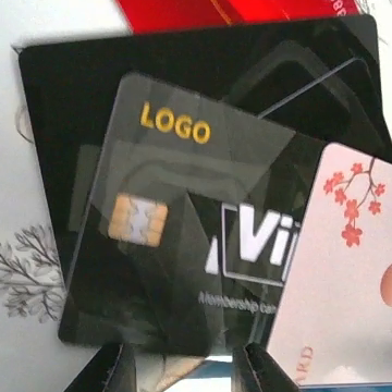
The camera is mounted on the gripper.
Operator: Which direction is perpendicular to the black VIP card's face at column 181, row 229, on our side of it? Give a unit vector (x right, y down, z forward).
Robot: [0.39, 0.12, -0.91]
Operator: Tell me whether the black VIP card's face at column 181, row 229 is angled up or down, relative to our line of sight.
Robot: Down
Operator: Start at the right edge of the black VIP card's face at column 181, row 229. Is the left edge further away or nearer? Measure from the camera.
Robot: Nearer
